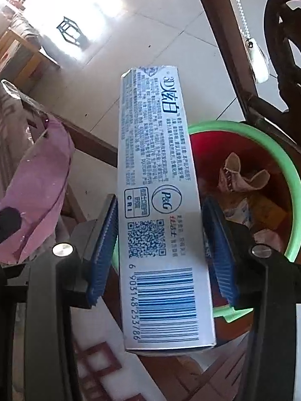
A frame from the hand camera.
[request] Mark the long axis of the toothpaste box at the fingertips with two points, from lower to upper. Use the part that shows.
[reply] (170, 354) and (149, 67)
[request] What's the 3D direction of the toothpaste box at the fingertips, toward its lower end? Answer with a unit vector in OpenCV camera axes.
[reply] [0.05, 0.95, -0.31]
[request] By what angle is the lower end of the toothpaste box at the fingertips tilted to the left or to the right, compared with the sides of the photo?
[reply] Right by 4 deg.
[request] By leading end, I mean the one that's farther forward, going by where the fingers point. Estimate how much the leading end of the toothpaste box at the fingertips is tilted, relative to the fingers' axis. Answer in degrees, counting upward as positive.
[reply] 44
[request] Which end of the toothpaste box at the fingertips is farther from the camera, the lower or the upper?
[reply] Upper.
